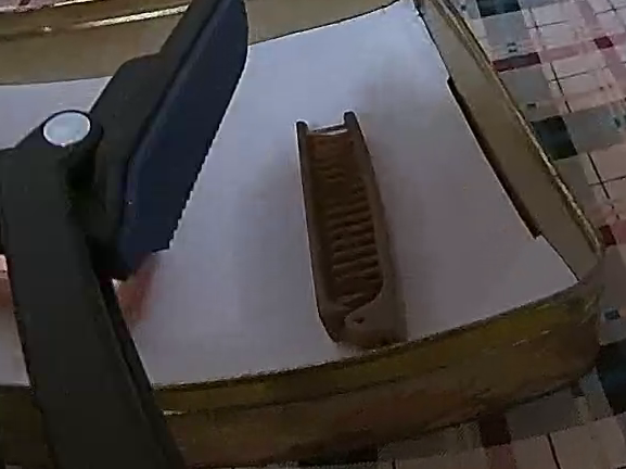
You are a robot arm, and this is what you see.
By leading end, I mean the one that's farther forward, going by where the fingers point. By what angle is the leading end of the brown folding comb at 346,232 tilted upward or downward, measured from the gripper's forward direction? upward by 1 deg
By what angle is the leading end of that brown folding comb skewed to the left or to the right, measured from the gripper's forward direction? to the left by 12 deg
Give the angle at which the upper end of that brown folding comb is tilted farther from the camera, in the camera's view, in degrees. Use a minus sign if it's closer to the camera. 41
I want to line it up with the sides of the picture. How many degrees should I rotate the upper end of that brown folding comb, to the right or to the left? turn it to the right by 9 deg
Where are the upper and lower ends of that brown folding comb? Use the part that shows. 330,114 and 366,348
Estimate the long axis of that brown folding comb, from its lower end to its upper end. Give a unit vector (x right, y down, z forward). [-0.06, -0.77, 0.63]
